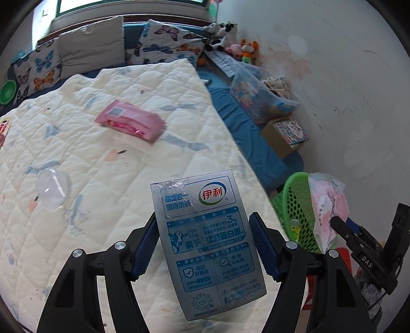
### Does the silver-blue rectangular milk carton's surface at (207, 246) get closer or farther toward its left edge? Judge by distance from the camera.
closer

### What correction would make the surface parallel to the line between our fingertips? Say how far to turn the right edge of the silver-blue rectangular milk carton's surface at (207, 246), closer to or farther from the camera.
turn it 9° closer to the camera

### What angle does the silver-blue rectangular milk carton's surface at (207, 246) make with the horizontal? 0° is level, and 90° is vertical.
10°

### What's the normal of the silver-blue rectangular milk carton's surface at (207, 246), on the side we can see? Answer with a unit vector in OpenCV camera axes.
(0.17, -0.43, -0.89)

